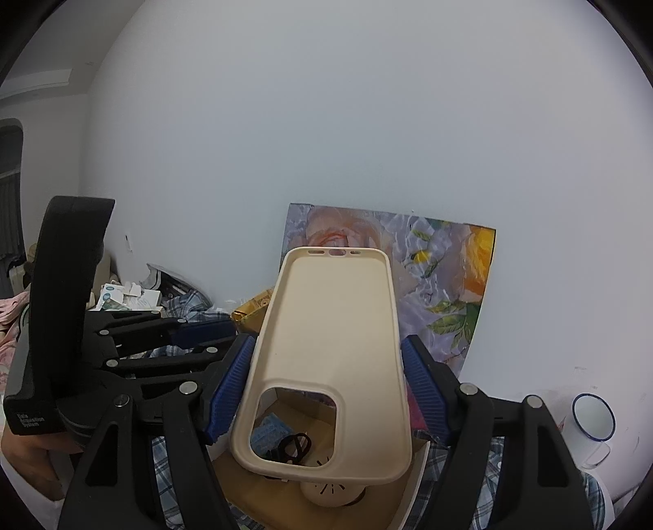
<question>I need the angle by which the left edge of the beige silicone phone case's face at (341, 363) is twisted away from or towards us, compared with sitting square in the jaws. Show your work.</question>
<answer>Normal (right, down, forward): [0.00, -0.78, -0.63]
Line between the fingertips: [1.00, 0.00, 0.00]
Result: 0°</answer>
